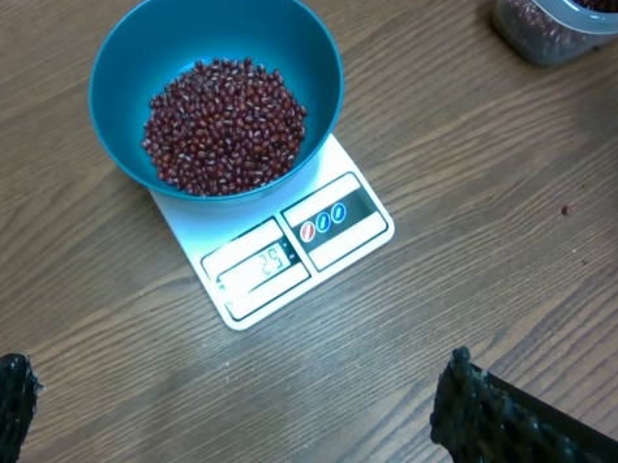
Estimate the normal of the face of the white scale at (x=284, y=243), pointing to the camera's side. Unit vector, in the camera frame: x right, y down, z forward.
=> (0.15, -0.18, -0.97)
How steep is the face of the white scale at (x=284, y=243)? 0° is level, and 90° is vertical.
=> 7°
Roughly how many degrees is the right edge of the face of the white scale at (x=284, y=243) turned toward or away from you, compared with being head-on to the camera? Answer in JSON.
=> {"direction": "away", "degrees": 6}
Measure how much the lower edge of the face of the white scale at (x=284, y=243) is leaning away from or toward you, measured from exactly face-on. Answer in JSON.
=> {"direction": "toward", "degrees": 9}
